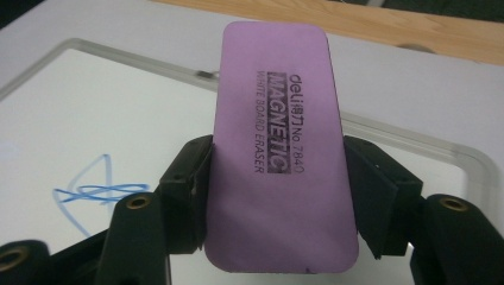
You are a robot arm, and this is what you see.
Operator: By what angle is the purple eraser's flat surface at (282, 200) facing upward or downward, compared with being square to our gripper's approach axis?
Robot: 28 degrees upward
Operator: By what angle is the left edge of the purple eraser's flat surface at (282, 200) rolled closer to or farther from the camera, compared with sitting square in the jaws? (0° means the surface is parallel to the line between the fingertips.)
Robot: 0 degrees
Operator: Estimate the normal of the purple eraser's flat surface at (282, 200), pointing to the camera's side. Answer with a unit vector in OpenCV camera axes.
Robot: (0.00, -0.18, -0.98)
